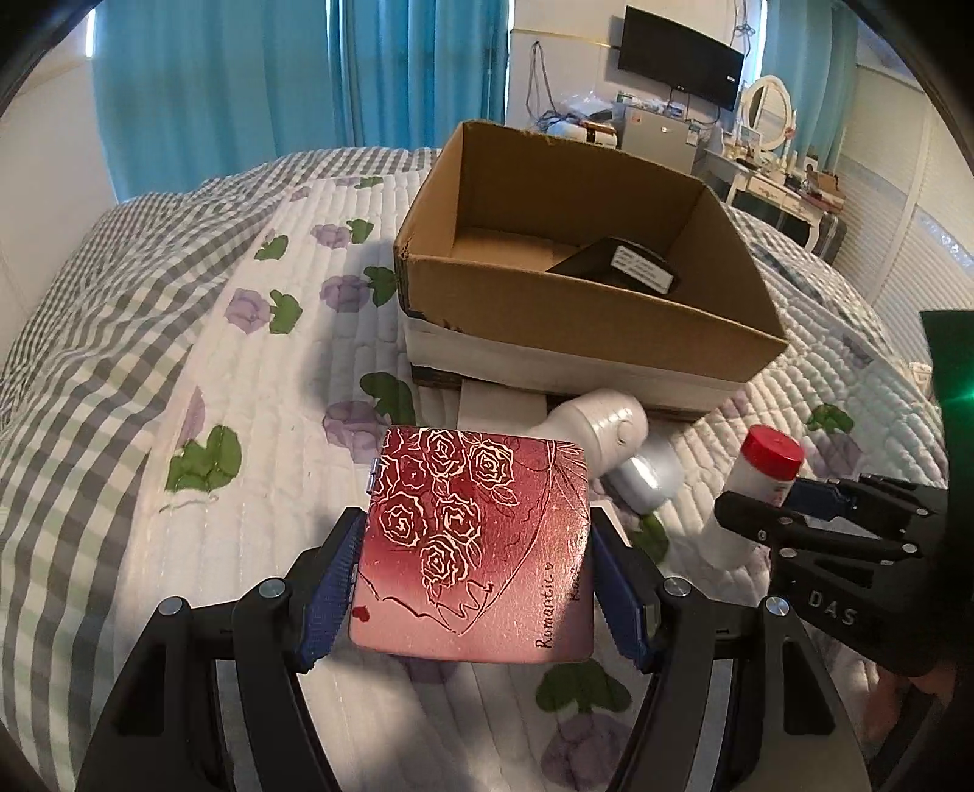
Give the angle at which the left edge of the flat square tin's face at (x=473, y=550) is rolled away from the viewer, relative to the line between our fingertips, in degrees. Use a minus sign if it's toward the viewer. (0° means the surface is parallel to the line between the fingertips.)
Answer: -4
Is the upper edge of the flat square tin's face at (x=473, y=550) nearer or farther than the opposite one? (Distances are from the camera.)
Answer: farther
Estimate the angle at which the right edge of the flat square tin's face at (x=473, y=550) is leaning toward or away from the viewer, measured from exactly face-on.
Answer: 5° away from the viewer
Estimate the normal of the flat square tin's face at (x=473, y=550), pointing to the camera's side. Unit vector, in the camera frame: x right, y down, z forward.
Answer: [0.11, -0.60, -0.79]
